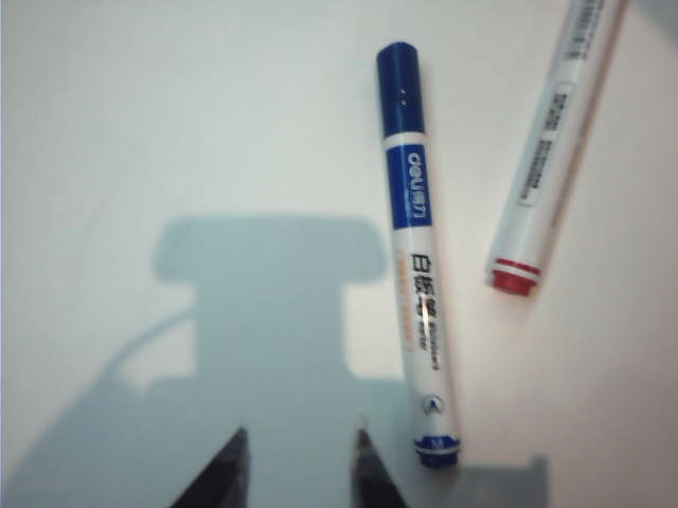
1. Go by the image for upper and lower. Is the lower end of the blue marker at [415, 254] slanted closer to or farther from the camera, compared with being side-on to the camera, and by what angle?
5° closer.
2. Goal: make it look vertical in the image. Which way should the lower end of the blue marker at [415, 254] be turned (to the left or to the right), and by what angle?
Turn it 6° left.
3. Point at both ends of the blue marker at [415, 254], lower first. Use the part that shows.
[437, 468] and [394, 42]
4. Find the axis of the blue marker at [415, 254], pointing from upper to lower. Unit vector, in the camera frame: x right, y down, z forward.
[0.09, 0.99, -0.08]
